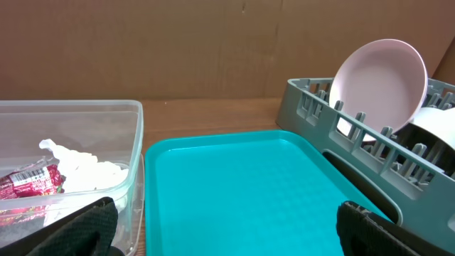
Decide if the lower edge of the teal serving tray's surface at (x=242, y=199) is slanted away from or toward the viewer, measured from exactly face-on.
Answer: toward the viewer
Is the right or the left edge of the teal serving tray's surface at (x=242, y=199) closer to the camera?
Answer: the left edge
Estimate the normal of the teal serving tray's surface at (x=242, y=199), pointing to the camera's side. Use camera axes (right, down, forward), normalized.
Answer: [0.09, -0.86, -0.50]
